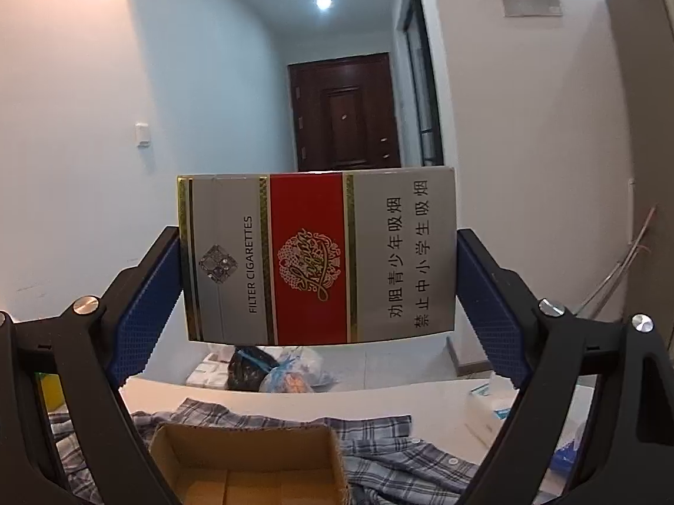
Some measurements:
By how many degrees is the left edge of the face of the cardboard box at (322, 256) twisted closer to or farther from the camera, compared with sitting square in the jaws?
1° farther from the camera.
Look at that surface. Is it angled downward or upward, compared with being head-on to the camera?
Downward.
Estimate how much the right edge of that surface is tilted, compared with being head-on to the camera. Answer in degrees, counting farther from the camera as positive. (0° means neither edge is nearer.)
1
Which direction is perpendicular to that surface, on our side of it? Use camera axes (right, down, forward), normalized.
[0.05, 0.16, -0.99]
